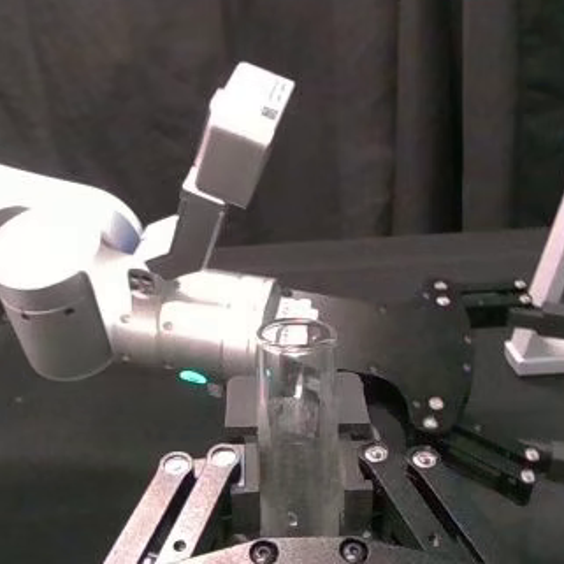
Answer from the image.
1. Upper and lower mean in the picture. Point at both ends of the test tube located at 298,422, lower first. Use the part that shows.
304,536 and 293,318
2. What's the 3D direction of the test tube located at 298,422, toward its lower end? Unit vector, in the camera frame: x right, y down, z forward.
(0.05, 1.00, 0.01)
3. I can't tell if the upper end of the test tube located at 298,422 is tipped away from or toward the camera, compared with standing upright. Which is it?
Away
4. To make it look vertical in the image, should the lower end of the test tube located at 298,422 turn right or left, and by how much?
Turn it 3 degrees left
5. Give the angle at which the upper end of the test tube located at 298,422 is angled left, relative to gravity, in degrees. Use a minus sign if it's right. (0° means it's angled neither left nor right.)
0
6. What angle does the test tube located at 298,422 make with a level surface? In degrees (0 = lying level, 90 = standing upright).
62 degrees
